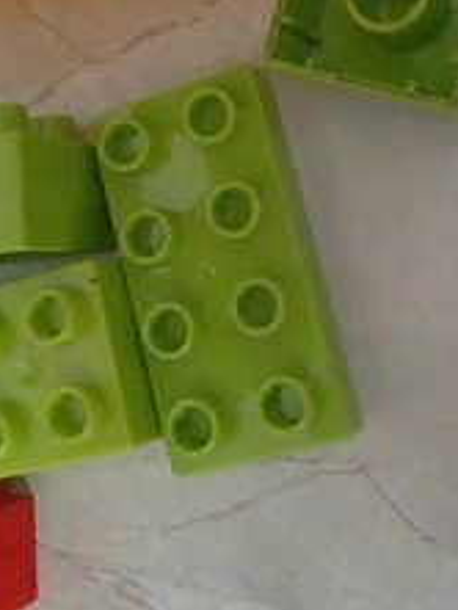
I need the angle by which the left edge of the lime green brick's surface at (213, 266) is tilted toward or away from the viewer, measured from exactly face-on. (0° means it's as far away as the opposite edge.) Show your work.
Normal (right, down, forward): [-0.36, 0.01, -0.93]
Result: 22° away.
